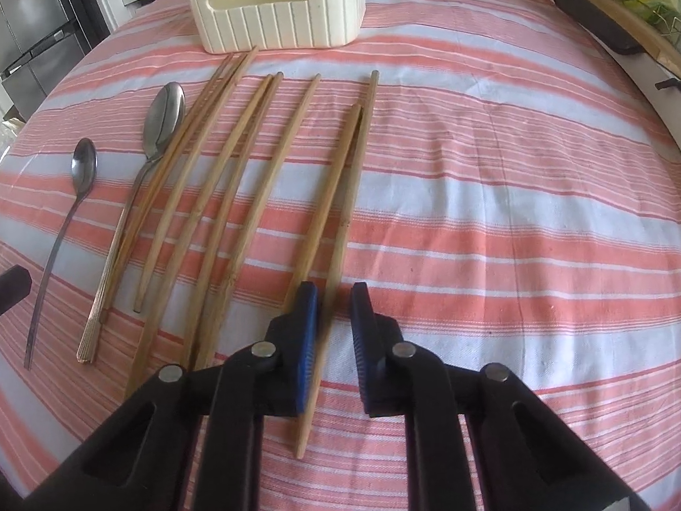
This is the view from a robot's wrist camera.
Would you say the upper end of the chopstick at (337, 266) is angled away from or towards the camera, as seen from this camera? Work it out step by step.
Ends: upper (374, 70); lower (296, 458)
Axis, lower to upper (right, down, forward): x=0.18, y=-0.90, z=0.39
Result: Away.
